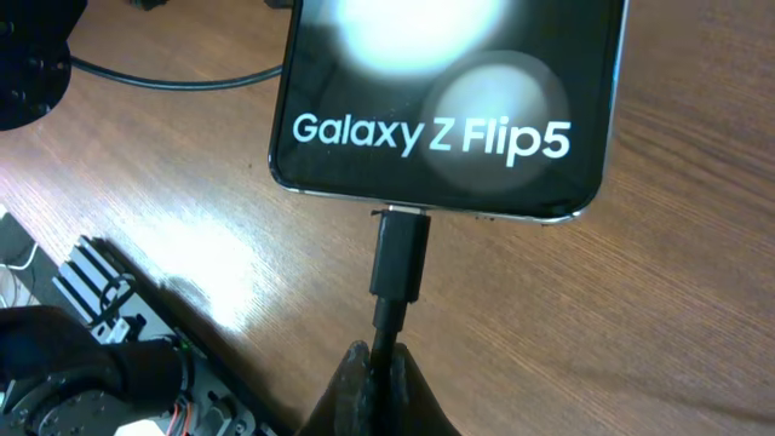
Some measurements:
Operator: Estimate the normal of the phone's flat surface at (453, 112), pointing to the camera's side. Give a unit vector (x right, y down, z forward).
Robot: [-0.26, -0.05, -0.96]
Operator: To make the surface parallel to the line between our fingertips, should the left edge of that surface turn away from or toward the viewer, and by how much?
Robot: turn it toward the viewer by 15°
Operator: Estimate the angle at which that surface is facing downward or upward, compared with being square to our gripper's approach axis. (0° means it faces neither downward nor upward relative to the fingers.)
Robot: up by 27°
